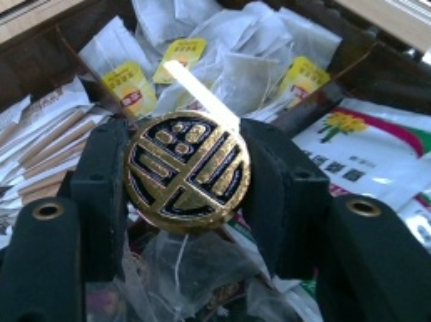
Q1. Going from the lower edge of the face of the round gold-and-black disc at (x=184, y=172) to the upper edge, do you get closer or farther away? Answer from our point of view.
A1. farther away

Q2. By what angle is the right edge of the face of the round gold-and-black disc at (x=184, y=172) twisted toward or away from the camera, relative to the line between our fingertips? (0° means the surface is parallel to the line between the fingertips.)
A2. toward the camera by 5 degrees

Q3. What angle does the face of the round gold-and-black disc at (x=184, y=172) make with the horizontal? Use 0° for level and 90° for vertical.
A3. 1 degree

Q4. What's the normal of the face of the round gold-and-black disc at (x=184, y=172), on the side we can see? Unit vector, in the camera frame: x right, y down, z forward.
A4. (0.07, -0.46, -0.88)

